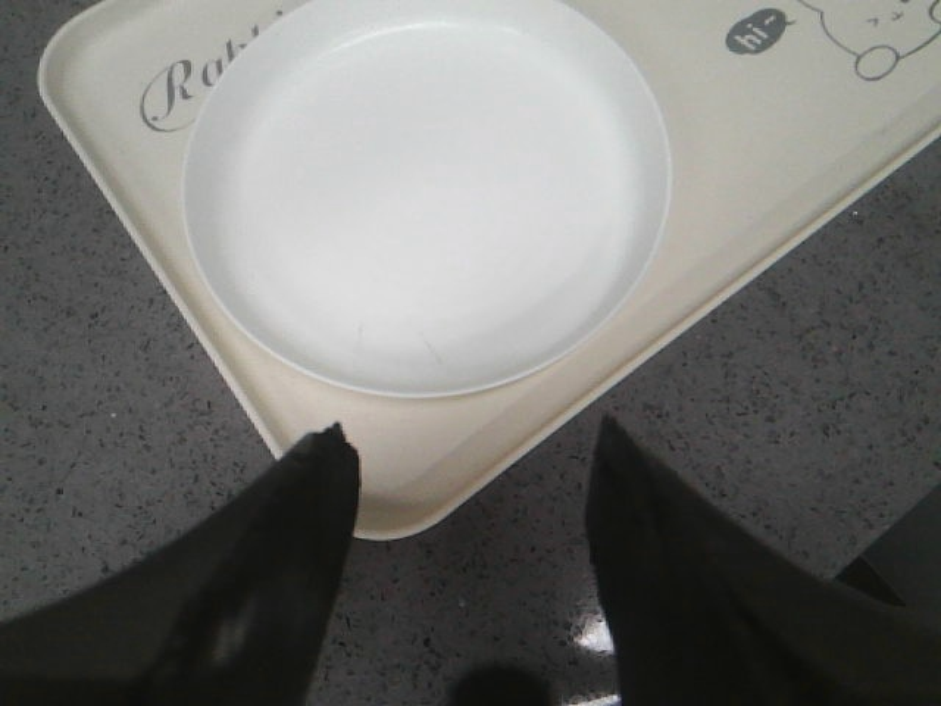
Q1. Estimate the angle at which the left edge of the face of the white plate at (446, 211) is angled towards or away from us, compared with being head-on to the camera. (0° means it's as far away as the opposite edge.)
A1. Away from us by 5°.

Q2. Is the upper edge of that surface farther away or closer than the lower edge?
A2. Farther away.

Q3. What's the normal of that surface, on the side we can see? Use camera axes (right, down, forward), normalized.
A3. x=-0.04, y=-0.31, z=-0.95

